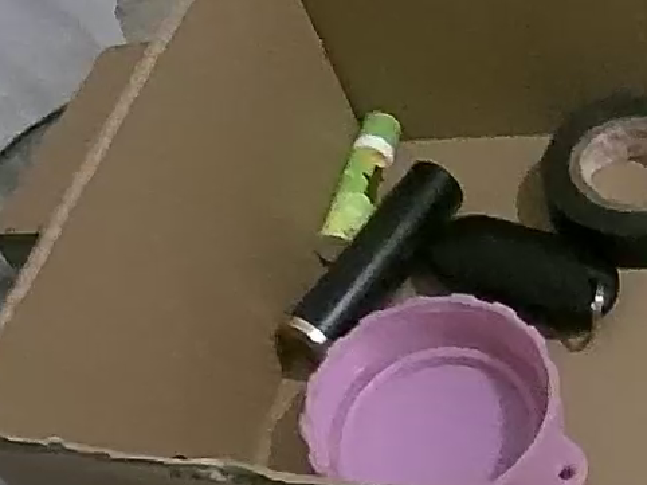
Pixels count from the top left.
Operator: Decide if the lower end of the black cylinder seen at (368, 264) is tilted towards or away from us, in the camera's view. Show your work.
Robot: Ends: lower (287, 356); upper (447, 171)
Axis, upper to lower (right, down, forward): x=-0.61, y=0.67, z=-0.43
Result: towards us
